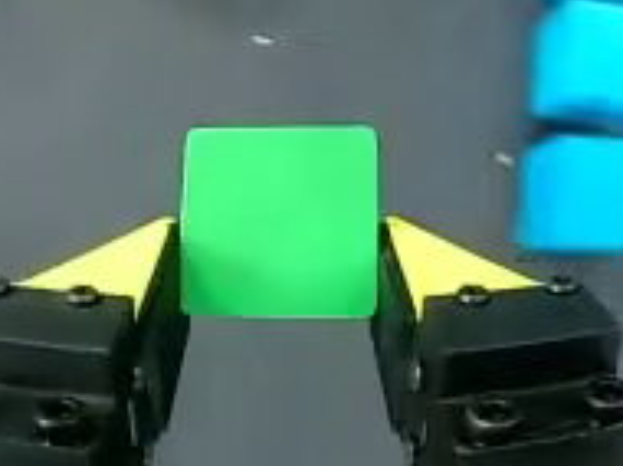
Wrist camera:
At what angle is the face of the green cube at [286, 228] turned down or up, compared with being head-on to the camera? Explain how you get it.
Normal (right, down, forward): x=0.00, y=-0.02, z=-1.00
Result: Up by 2 degrees.

